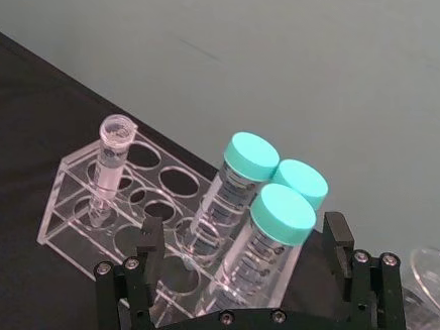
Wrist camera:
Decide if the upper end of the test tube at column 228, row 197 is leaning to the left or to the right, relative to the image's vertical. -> Right.
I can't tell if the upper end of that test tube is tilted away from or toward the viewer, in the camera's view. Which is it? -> Toward.
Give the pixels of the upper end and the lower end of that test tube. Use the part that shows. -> column 261, row 137 and column 192, row 260
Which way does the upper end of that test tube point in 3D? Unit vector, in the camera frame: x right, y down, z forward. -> x=0.42, y=-0.77, z=-0.48
